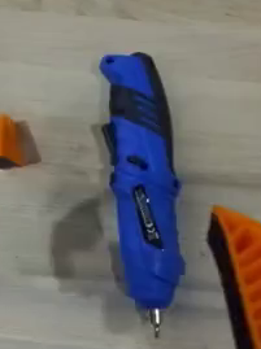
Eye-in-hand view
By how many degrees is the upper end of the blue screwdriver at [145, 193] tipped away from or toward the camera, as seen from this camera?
Away by 3 degrees.
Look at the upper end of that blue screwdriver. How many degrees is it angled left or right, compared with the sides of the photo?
Left by 5 degrees.
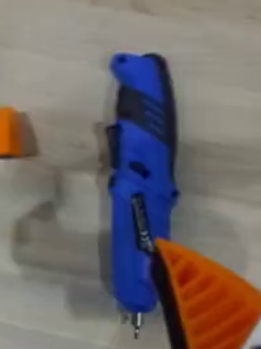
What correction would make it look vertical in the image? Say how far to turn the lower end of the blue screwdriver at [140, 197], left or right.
Turn it right by 3 degrees.
